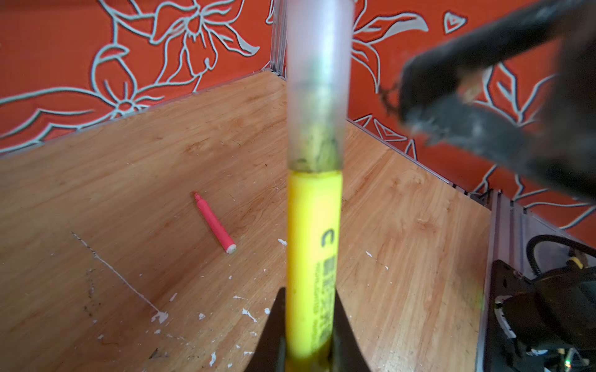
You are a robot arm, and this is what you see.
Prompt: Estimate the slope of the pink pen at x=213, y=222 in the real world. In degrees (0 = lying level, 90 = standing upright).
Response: 0°

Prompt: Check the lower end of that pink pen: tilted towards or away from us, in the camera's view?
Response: Towards

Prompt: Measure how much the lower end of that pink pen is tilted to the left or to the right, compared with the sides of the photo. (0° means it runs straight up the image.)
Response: Right by 32°

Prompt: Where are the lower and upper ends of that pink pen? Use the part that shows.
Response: x=233, y=252 and x=193, y=191

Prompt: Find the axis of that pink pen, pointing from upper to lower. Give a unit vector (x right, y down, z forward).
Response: x=0.65, y=0.65, z=-0.39

